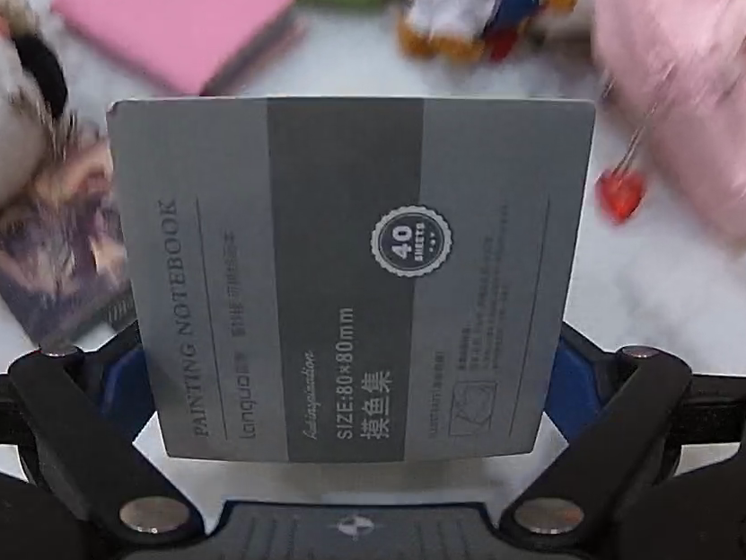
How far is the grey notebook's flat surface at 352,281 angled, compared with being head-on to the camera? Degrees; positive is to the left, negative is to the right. -1
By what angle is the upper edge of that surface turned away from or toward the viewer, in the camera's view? Toward the viewer by 28°.
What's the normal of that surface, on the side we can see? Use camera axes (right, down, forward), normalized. (0.05, 0.46, -0.88)
